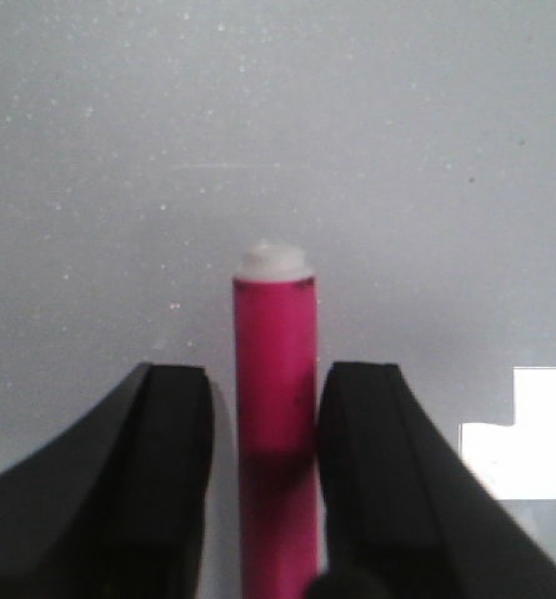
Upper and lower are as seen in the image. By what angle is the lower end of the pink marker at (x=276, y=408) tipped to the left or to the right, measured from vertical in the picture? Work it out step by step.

Ends: lower (x=281, y=598); upper (x=272, y=242)
Result: Right by 1°

